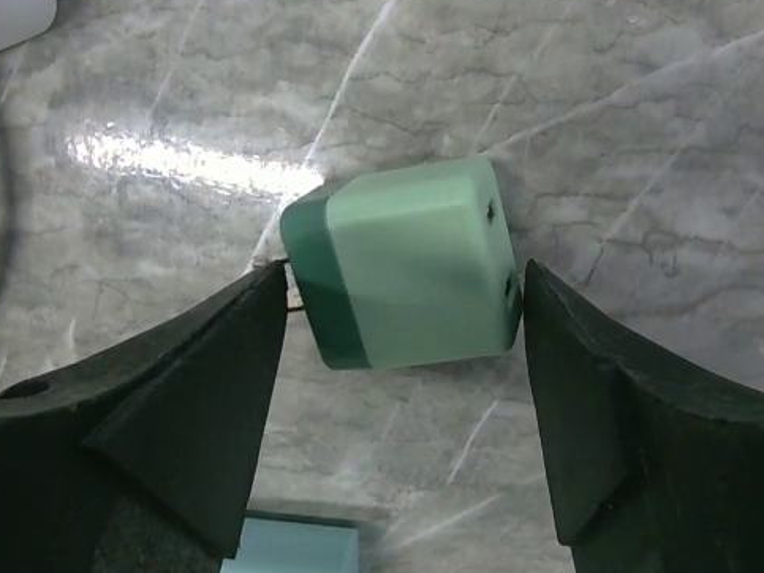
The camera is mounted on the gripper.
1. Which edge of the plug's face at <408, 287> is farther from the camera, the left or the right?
left
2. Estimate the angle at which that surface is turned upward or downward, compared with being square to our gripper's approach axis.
up by 30 deg
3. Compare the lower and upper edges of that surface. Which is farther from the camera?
lower
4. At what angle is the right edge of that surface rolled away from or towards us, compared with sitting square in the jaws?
towards by 6 deg
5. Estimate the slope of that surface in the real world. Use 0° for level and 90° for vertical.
5 deg
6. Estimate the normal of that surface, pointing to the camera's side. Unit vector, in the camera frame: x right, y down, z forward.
(-0.17, 0.47, -0.87)
